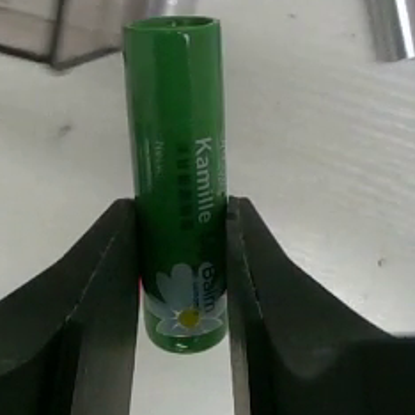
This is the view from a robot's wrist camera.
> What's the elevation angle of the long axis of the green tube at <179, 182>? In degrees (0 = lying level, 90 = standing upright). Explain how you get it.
Ends: lower <189, 352>; upper <169, 18>
Axis, upper to lower (right, down, forward): x=0.05, y=0.92, z=0.38
Up: x=-0.19, y=0.29, z=-0.94
Result: 6 degrees
